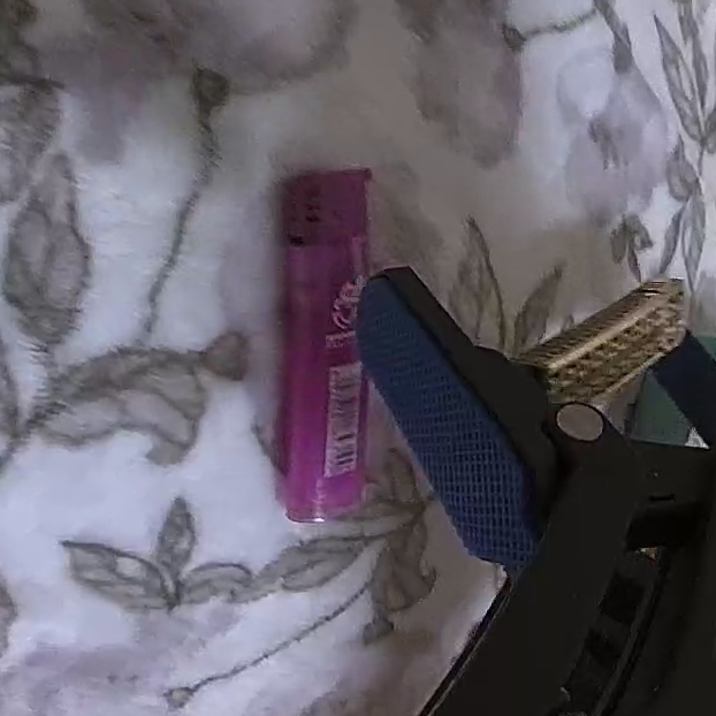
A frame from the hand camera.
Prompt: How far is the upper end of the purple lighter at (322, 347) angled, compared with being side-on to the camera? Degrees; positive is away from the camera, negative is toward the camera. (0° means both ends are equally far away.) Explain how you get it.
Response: Ends: upper (321, 170); lower (311, 523)
Axis, lower to upper (right, down, forward): [0.00, -0.95, -0.31]
Result: -18

